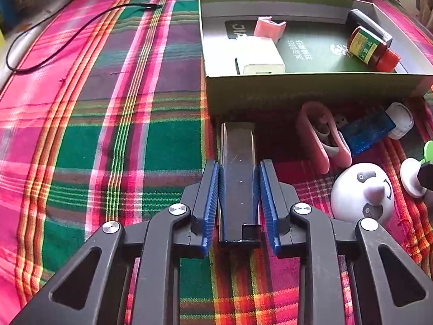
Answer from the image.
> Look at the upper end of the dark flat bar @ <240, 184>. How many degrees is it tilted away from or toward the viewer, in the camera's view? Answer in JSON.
{"direction": "away", "degrees": 24}
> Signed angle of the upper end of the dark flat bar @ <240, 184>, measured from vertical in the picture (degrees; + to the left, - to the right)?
0
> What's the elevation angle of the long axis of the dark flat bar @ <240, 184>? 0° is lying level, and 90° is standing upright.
3°
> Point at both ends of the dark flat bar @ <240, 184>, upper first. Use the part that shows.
<240, 122> and <239, 247>
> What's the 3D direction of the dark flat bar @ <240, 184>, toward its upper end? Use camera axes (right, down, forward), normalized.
[0.06, -0.88, 0.47]
